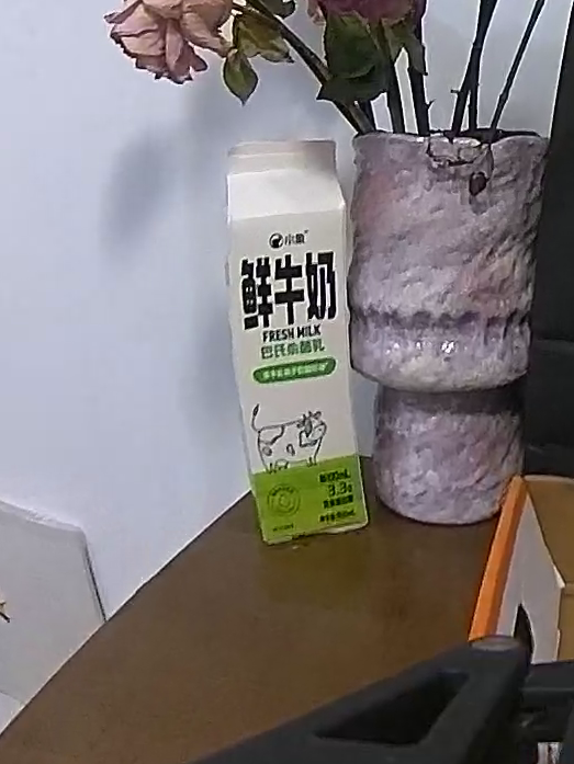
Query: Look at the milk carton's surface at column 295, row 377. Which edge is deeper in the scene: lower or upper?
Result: The lower edge
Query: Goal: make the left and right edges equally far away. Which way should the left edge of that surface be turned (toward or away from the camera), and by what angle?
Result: Turn it 7 deg away from the camera
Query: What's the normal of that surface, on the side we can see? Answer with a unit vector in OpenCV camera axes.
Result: (0.11, 0.28, -0.96)
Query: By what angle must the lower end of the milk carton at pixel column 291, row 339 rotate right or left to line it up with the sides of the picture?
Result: Turn it 4 deg left
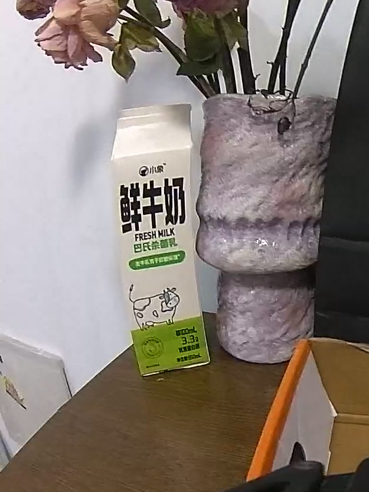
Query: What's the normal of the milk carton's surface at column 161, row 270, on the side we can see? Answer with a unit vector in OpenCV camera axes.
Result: (0.04, 0.24, -0.97)
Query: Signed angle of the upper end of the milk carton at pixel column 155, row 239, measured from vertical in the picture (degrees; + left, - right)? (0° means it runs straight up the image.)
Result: 4
